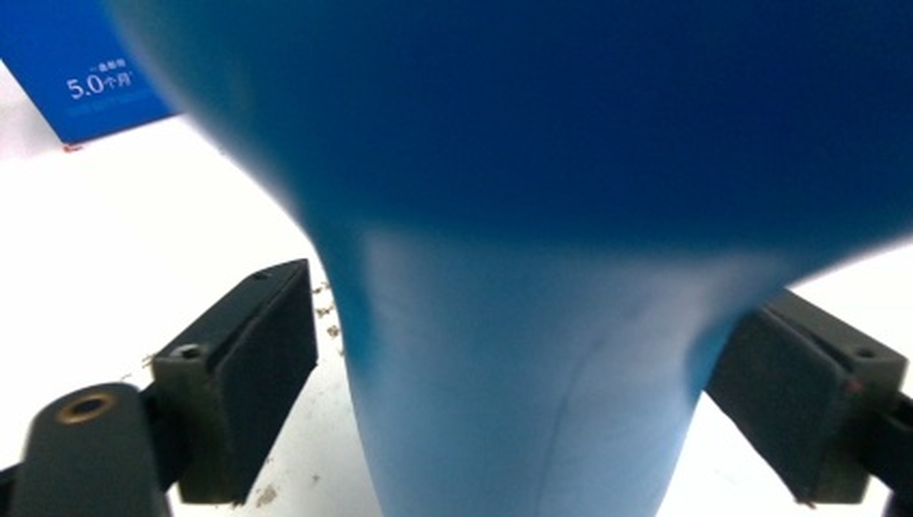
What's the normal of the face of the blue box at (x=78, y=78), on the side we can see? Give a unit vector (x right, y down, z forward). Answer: (0.54, 0.59, -0.60)
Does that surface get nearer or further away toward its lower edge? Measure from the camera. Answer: Further away
